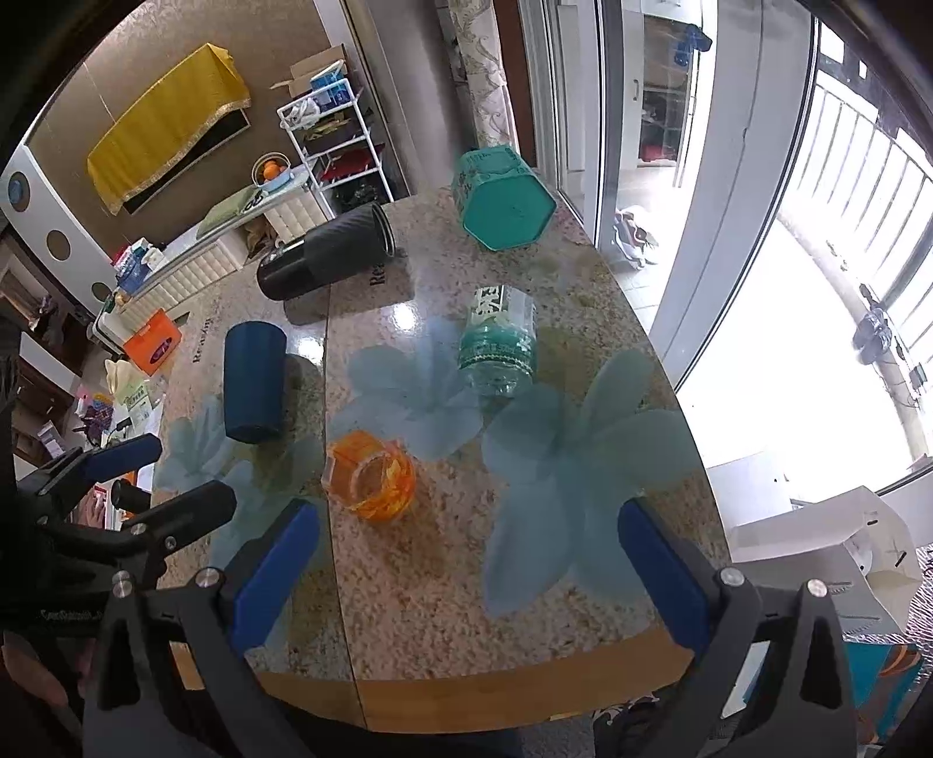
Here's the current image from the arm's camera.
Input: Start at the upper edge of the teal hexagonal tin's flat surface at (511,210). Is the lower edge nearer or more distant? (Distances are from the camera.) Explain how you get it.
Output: Normal (right, down, forward): (0.19, 0.84, -0.52)
Result: More distant.
